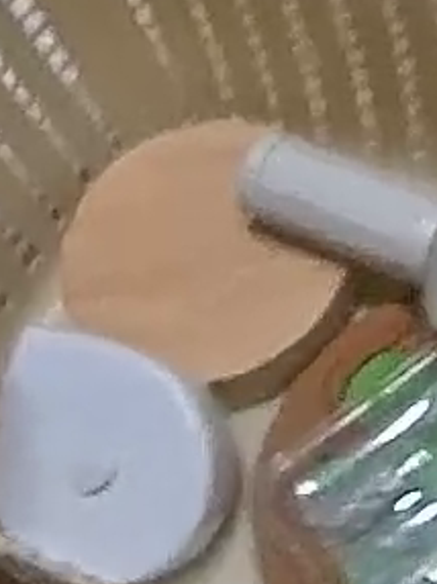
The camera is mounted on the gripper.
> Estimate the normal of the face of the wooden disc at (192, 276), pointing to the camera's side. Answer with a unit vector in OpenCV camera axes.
(-0.27, -0.43, -0.86)
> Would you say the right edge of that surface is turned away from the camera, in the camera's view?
no
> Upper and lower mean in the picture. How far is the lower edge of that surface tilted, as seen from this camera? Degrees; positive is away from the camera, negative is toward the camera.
-28
